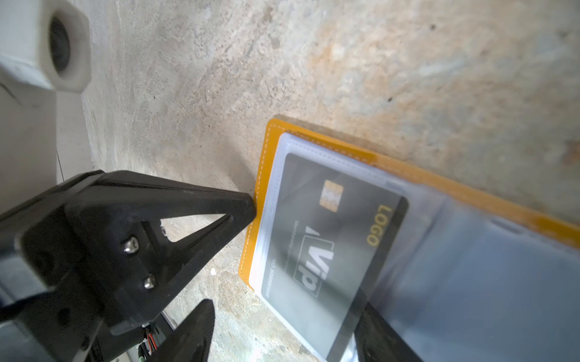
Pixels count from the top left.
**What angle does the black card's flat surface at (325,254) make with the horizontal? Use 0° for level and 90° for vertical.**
2°.

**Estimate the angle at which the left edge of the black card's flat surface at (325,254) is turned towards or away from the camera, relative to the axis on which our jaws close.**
40° away.

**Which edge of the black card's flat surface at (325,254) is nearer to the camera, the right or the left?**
Right.

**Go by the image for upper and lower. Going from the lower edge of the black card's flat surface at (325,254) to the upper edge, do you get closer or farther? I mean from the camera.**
Closer.

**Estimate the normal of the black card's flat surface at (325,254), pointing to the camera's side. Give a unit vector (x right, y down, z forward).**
(-0.61, 0.13, -0.78)

